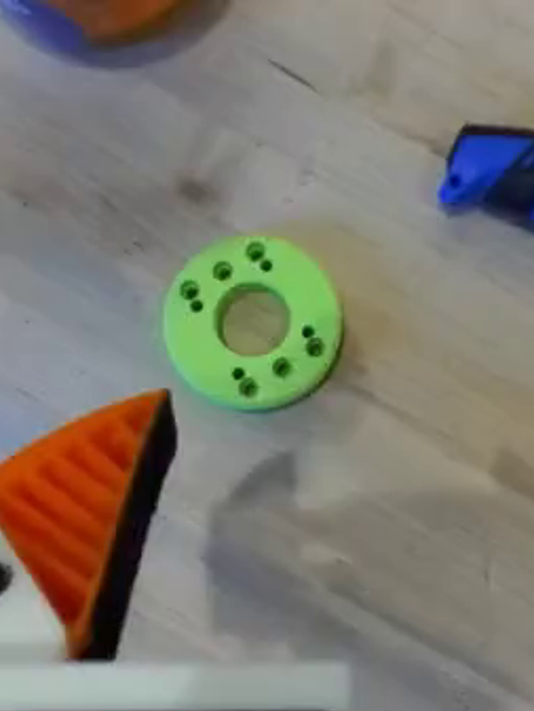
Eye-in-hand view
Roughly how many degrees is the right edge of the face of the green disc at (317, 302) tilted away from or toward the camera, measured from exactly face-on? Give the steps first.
Normal (right, down, forward): (-0.06, -0.16, -0.99)
Result: 0°
